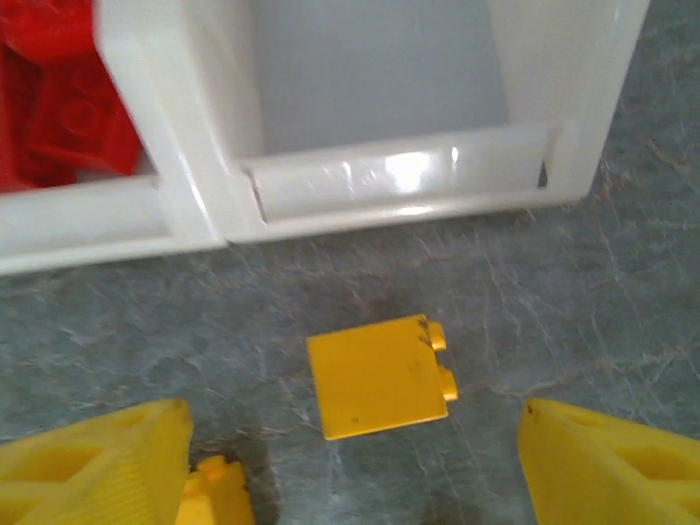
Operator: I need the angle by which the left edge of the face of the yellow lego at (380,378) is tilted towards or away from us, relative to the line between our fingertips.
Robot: away from us by 5°
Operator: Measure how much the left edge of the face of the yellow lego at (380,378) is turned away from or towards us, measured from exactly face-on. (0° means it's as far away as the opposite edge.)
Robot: away from us by 1°
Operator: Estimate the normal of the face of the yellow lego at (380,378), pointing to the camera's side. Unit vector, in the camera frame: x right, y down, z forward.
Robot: [-0.09, -0.15, -0.98]
